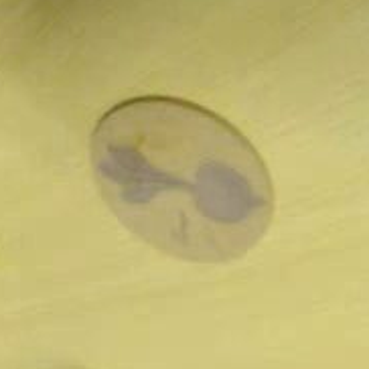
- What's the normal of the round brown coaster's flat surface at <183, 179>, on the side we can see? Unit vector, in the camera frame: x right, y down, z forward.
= x=-0.36, y=0.53, z=-0.77
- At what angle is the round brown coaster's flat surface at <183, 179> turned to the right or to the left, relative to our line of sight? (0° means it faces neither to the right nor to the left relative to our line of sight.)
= 25 deg to the left
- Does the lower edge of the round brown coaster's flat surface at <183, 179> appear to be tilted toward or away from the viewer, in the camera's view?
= away from the viewer
